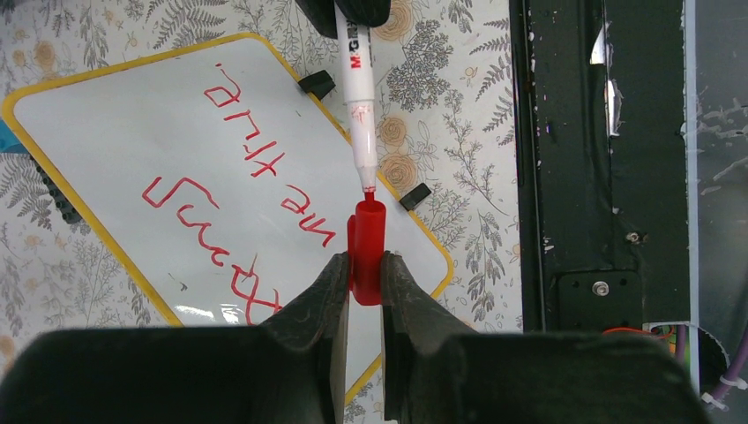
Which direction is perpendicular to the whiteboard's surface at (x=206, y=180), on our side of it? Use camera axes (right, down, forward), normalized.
[0.45, -0.41, -0.79]
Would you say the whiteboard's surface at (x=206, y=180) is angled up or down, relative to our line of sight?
Up.
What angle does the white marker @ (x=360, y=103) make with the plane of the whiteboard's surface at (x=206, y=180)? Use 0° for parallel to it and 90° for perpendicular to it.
35 degrees.
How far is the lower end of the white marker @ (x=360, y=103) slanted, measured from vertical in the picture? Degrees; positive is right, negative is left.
6
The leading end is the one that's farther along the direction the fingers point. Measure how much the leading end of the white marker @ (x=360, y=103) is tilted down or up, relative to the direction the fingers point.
Up by 58 degrees.
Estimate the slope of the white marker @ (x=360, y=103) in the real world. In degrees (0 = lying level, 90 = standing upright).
11 degrees.
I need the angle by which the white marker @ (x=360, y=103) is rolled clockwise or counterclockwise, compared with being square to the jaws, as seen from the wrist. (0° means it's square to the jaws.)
Counterclockwise by 7 degrees.
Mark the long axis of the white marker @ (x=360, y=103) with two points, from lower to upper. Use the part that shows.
(x=369, y=192) and (x=349, y=3)
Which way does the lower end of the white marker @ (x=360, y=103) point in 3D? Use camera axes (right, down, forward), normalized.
[0.10, 0.95, 0.29]
